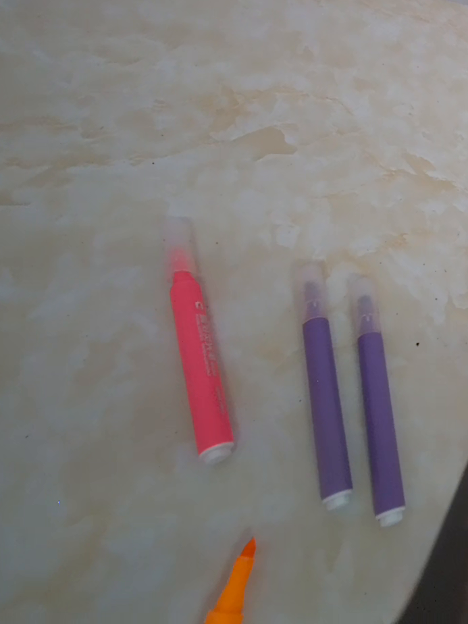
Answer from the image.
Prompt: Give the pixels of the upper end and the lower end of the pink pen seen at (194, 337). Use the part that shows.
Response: (173, 216) and (216, 462)

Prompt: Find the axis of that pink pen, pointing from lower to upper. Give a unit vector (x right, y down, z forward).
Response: x=-0.21, y=-0.84, z=0.50

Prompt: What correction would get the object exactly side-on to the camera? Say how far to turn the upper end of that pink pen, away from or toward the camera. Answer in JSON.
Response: {"turn": "toward", "degrees": 30}

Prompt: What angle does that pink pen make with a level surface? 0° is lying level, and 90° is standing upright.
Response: 3°.

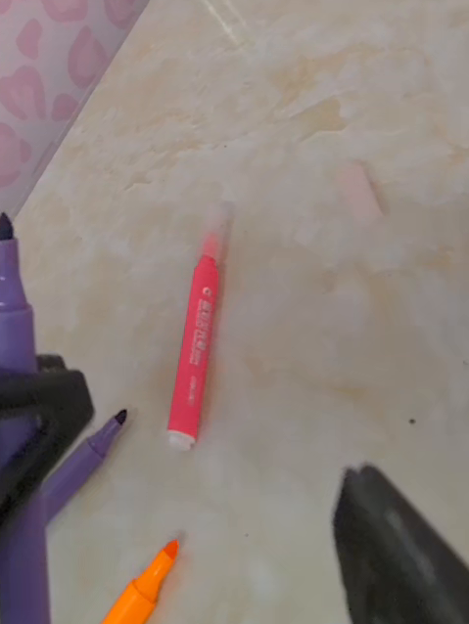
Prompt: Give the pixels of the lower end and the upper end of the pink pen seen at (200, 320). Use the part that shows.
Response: (179, 449) and (219, 201)

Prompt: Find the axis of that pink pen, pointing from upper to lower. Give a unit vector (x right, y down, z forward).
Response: x=-0.14, y=0.86, z=-0.49

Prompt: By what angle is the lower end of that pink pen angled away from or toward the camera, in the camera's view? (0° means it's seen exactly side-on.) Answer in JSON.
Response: {"direction": "toward", "degrees": 29}

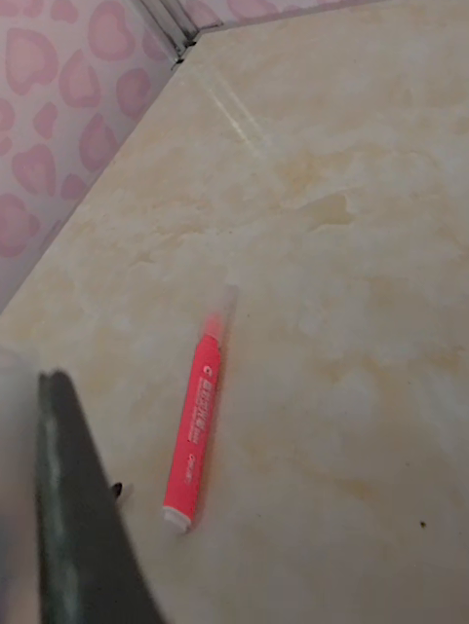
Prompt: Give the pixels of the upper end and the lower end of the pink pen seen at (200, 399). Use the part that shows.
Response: (224, 282) and (174, 530)

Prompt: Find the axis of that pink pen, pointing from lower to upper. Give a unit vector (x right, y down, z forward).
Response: x=0.19, y=-0.75, z=0.64

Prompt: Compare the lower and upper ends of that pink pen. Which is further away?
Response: Upper.

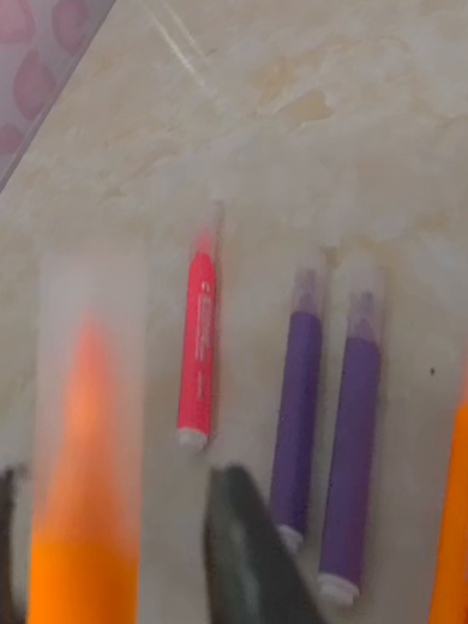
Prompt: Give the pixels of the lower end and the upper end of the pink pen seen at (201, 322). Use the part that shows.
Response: (193, 451) and (208, 202)

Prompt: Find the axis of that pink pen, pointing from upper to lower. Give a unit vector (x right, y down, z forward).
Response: x=-0.04, y=0.78, z=-0.62

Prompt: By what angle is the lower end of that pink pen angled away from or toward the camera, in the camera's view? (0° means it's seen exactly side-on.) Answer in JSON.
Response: {"direction": "toward", "degrees": 38}

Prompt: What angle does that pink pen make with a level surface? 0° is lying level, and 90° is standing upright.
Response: 3°.

